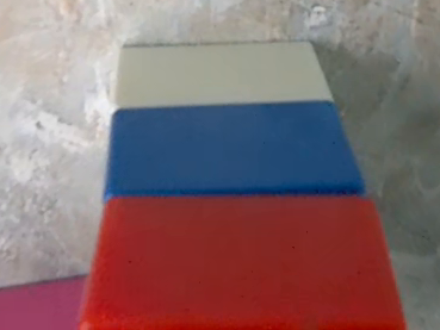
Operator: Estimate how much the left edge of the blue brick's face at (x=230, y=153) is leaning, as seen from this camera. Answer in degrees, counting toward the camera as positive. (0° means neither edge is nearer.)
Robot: 3
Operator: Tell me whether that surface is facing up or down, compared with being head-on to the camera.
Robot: Up.
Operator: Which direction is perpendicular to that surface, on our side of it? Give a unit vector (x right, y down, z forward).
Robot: [0.02, -0.84, -0.55]
